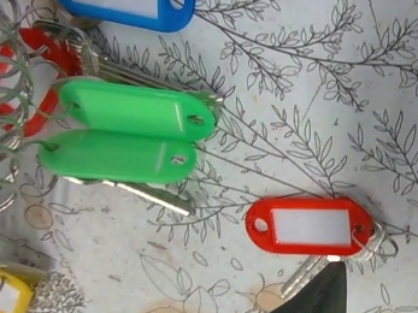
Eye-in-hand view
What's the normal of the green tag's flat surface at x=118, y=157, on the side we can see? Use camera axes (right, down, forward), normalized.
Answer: [-0.04, -0.50, -0.86]
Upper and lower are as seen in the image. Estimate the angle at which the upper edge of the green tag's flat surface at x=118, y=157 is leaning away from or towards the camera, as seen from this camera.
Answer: 30 degrees away
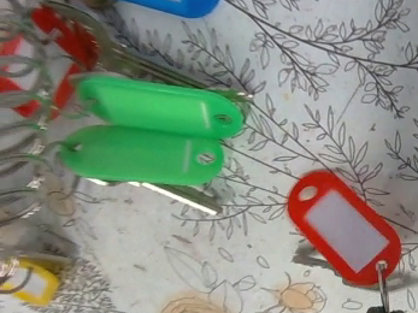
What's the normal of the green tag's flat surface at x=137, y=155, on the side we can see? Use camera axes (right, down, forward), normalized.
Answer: [-0.05, -0.40, -0.92]
